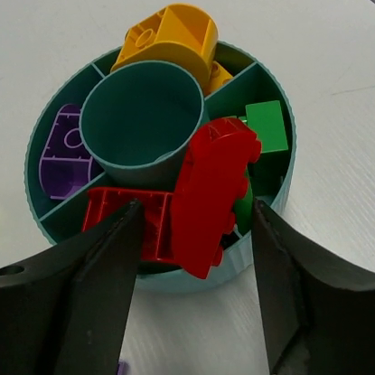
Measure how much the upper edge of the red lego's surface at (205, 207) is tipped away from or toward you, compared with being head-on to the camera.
21° toward me
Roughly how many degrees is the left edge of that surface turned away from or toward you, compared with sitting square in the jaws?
3° toward me
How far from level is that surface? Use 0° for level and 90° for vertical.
43°
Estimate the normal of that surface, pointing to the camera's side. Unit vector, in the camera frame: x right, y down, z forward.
x=-0.01, y=0.31, z=-0.95
